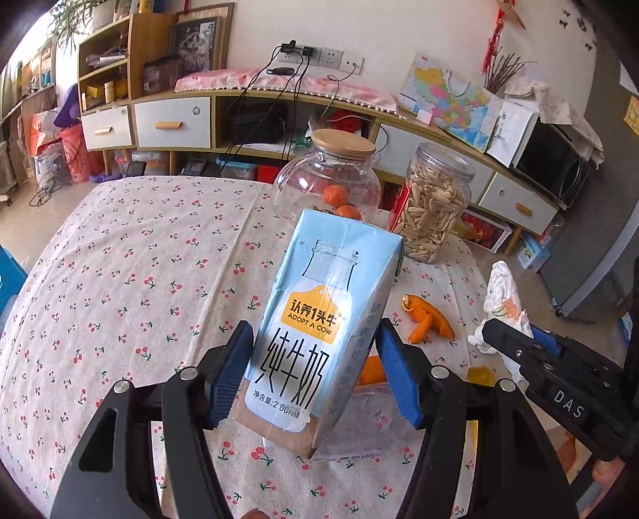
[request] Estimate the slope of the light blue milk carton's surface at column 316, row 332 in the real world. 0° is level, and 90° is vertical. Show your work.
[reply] Normal (right, down, forward): x=-0.24, y=-0.26, z=-0.94
Up: x=0.18, y=-0.67, z=-0.72
Result: 37 degrees
